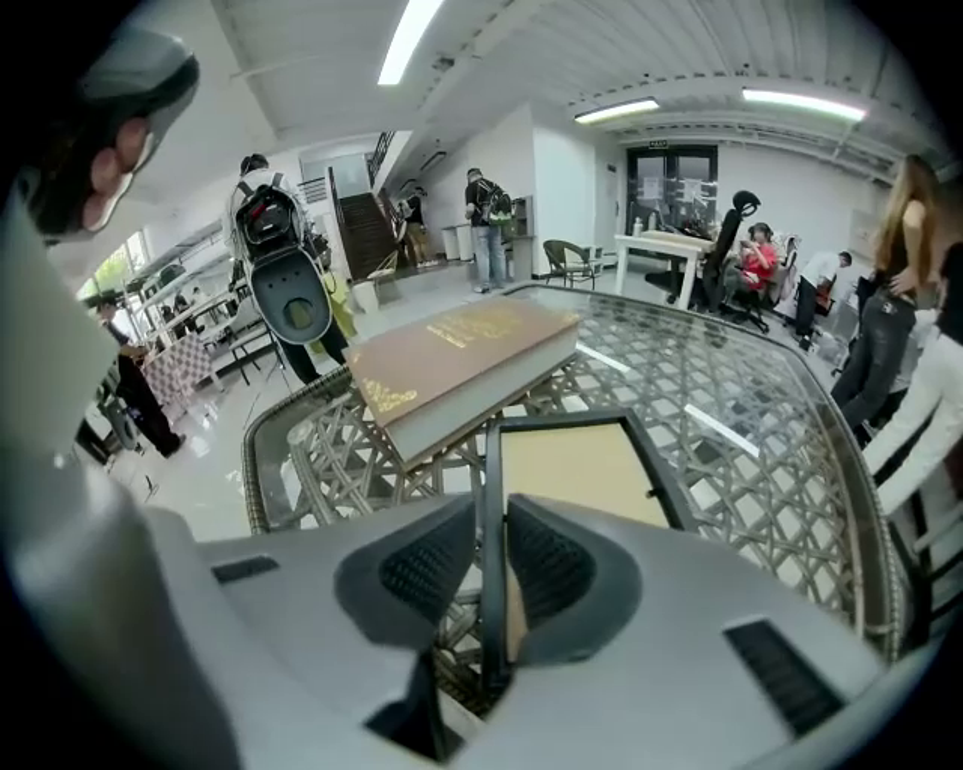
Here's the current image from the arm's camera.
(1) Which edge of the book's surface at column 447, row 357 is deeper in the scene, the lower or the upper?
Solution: Upper
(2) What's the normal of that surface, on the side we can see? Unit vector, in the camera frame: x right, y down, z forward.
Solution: (-0.12, -0.79, -0.60)
